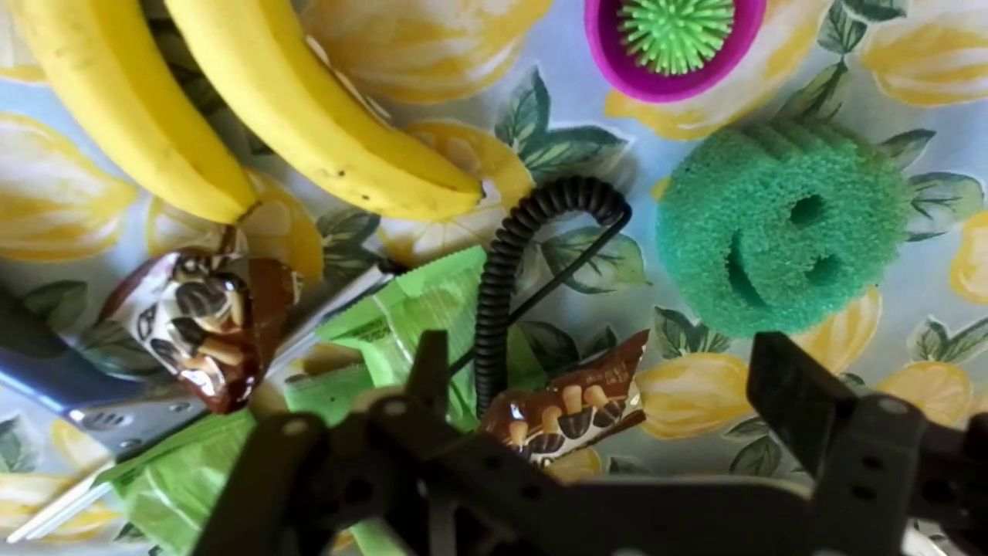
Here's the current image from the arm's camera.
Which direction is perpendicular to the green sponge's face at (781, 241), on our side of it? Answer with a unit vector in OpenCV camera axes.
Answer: (0.10, 0.53, -0.84)
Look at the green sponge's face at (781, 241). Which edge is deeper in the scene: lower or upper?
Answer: the lower edge
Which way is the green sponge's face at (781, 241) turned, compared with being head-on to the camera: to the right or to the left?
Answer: to the right
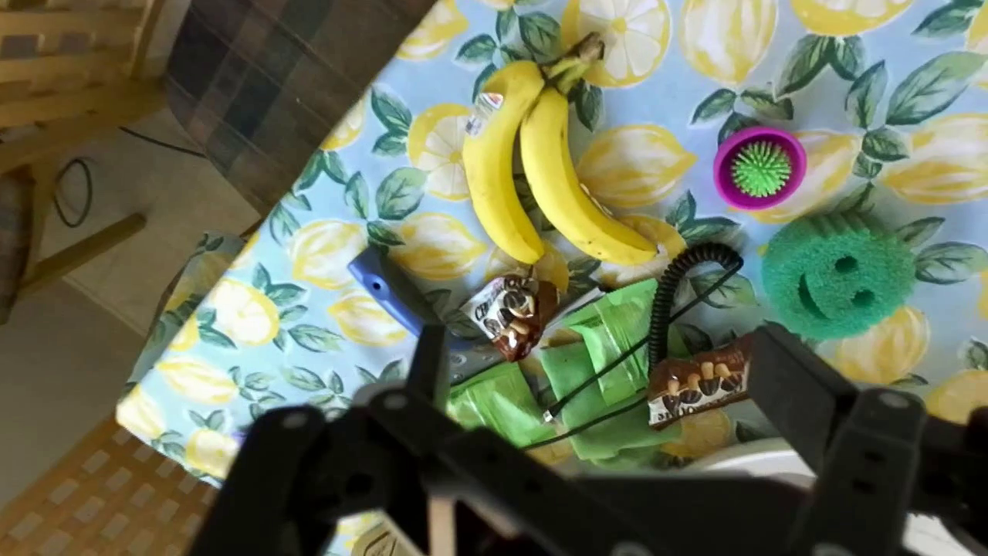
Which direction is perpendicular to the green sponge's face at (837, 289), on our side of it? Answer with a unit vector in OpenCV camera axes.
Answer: (-0.15, 0.48, -0.86)
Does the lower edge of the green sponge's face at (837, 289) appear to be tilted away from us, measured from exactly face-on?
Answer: yes
